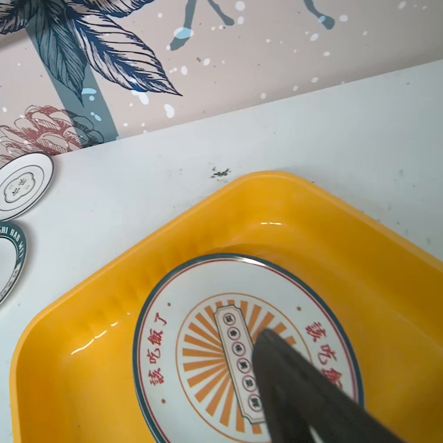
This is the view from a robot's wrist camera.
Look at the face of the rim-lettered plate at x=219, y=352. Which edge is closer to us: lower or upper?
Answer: The lower edge.
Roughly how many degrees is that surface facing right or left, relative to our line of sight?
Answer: 6° left.
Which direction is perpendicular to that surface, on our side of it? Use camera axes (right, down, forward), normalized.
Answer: x=-0.11, y=-0.59, z=-0.80
